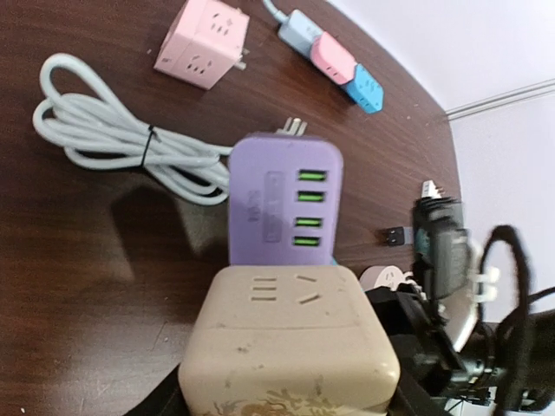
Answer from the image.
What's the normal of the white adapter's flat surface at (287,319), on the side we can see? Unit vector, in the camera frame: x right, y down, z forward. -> x=0.02, y=-0.98, z=-0.20
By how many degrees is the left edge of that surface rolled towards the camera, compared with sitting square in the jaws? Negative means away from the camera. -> 1
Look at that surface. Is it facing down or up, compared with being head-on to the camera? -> up
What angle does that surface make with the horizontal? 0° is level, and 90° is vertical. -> 72°
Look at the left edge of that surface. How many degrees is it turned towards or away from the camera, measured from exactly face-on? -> 2° towards
